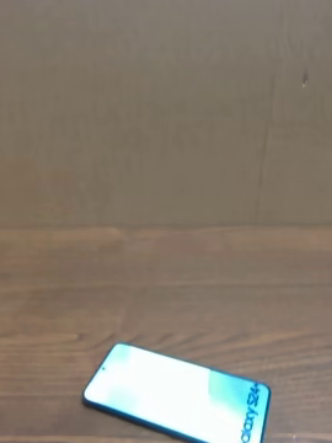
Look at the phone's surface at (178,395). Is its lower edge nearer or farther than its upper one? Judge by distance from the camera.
Nearer.
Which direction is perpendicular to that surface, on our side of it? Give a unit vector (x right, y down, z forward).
(-0.01, -0.88, -0.47)
